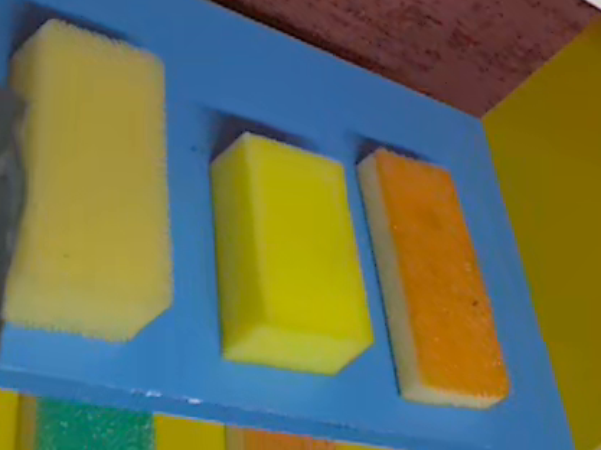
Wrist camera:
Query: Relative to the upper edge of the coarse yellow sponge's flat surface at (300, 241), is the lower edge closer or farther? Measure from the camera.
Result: Closer
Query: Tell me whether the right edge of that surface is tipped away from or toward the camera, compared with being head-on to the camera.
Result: Away from the camera
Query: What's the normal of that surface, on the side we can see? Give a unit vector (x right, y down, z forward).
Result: x=0.65, y=-0.45, z=-0.61
